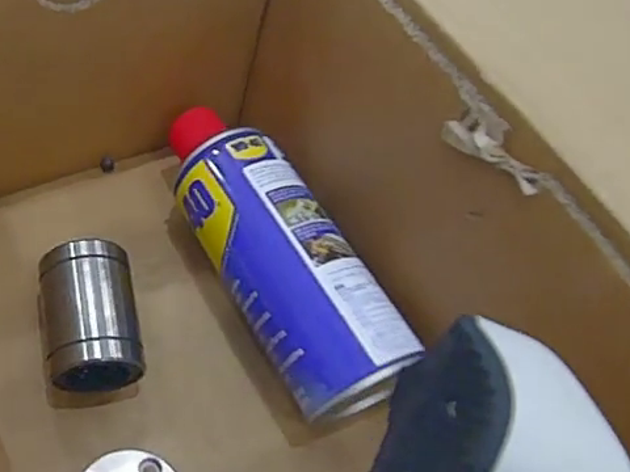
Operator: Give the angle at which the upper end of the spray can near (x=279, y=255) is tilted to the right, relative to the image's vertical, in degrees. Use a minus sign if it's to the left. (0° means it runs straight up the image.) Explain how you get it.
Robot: Ends: upper (x=186, y=111); lower (x=372, y=405)
Result: -32
